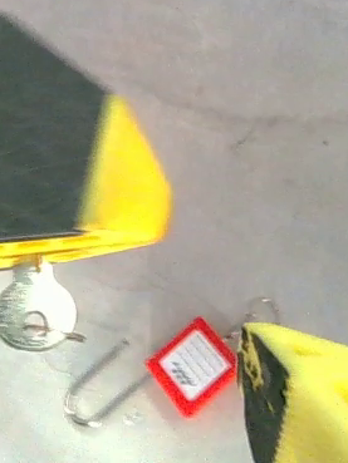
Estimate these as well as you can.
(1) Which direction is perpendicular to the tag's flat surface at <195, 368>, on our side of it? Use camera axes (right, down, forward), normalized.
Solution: x=-0.16, y=-0.30, z=-0.94
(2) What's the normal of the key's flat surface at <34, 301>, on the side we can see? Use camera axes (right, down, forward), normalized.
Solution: x=0.29, y=-0.14, z=-0.95
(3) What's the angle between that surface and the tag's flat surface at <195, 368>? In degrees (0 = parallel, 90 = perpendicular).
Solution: 28°
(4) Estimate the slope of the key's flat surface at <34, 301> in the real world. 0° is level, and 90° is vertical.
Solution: 27°
